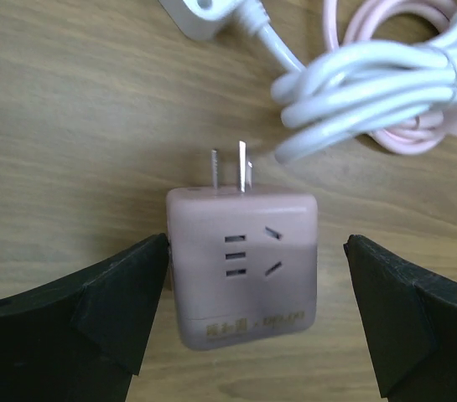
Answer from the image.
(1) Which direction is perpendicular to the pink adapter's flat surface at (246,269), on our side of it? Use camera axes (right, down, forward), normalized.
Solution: [0.14, 0.12, -0.98]
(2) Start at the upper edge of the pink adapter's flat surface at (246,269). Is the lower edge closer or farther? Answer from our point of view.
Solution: farther
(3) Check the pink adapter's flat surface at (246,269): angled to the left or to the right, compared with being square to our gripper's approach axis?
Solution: right
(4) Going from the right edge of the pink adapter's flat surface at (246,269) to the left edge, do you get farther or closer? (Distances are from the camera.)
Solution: closer
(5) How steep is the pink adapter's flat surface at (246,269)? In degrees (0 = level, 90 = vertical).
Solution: 5°
